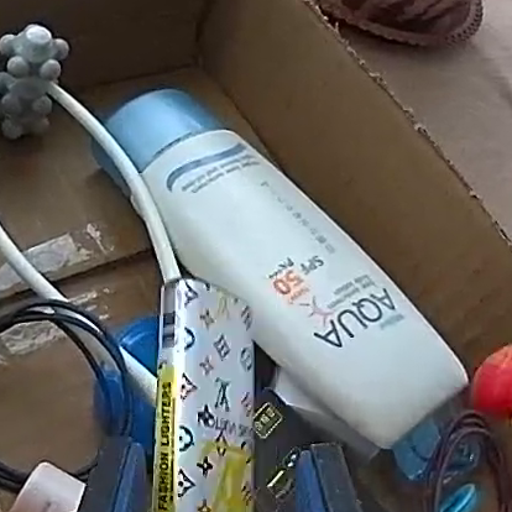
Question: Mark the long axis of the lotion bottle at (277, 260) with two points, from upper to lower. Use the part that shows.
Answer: (131, 94) and (422, 428)

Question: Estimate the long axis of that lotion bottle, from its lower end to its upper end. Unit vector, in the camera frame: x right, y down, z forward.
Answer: (-0.59, -0.69, 0.41)

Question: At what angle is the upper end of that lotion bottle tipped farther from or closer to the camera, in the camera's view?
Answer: farther by 25°

